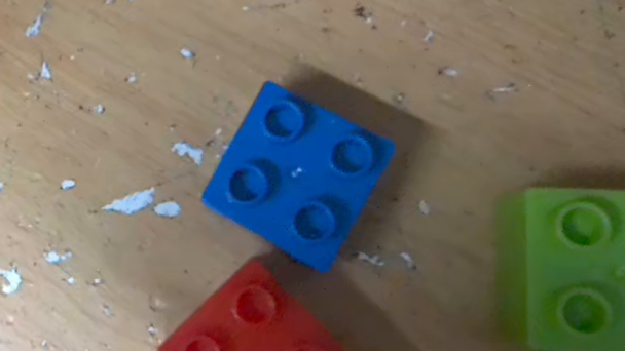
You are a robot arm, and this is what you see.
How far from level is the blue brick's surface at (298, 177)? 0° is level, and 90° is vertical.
2°.
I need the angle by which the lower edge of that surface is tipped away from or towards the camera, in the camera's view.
8° towards the camera.
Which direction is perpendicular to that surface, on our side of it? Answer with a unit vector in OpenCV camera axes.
(0.13, -0.15, -0.98)
